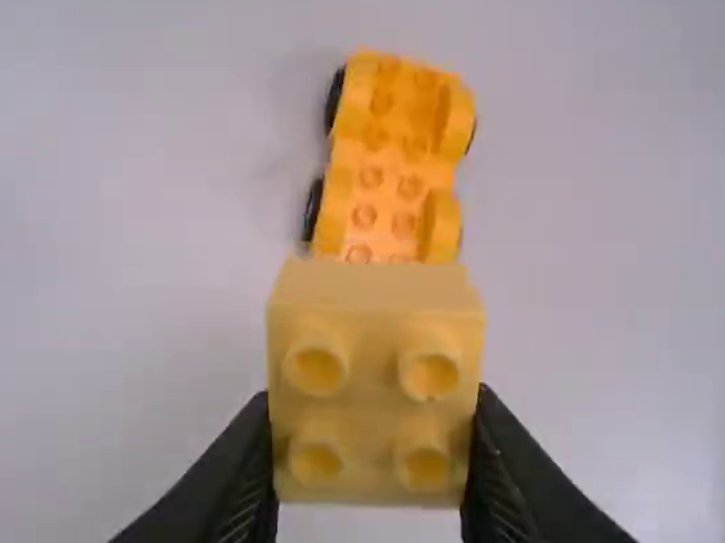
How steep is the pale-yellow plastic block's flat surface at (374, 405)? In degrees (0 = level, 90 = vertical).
26°.
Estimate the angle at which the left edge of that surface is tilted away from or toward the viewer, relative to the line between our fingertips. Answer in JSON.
{"direction": "toward", "degrees": 2}
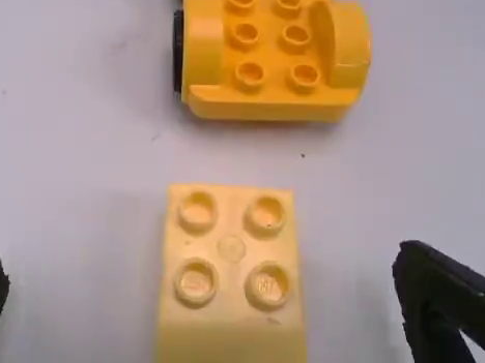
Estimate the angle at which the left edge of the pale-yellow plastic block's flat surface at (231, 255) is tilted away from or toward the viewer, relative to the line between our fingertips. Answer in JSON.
{"direction": "toward", "degrees": 4}
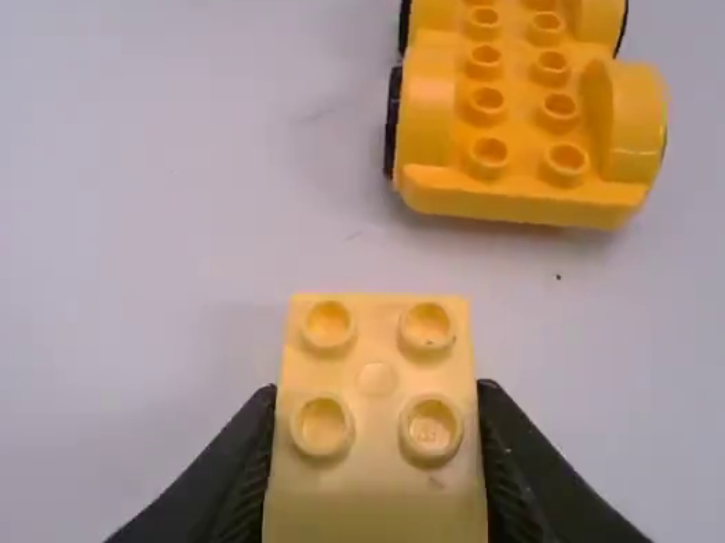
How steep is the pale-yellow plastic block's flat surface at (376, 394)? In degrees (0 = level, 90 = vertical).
3°.
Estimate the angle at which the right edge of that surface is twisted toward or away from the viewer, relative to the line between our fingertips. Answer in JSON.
{"direction": "none", "degrees": 0}
